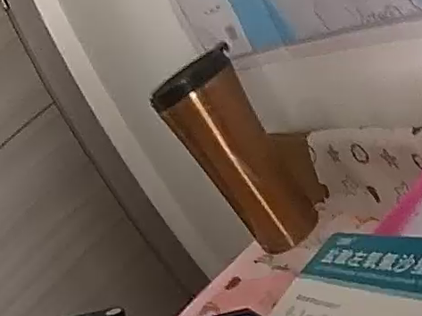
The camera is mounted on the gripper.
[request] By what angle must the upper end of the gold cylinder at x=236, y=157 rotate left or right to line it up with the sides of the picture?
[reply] turn it 31 degrees right
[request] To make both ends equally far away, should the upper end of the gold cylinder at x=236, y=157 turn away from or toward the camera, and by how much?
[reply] turn it 20 degrees away from the camera
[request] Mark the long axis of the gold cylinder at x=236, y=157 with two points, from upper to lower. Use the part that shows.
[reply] x=184, y=66 and x=293, y=246
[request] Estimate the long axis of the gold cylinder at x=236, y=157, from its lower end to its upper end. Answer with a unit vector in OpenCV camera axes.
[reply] (-0.53, -0.80, -0.30)
